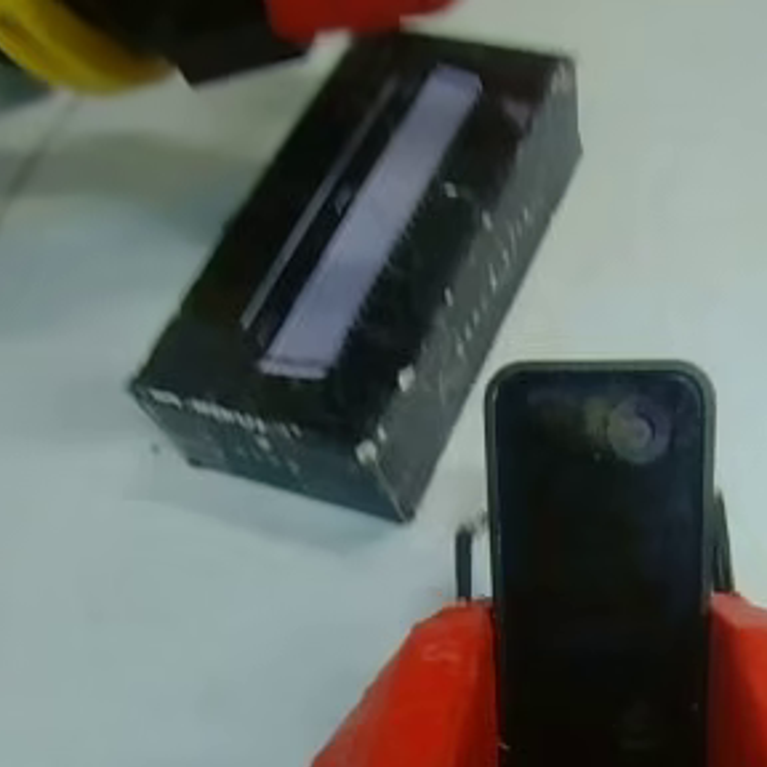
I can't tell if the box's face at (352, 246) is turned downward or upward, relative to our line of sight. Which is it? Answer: upward
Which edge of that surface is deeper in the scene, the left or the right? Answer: the left edge
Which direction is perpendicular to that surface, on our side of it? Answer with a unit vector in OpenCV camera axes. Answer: [-0.25, -0.64, -0.73]
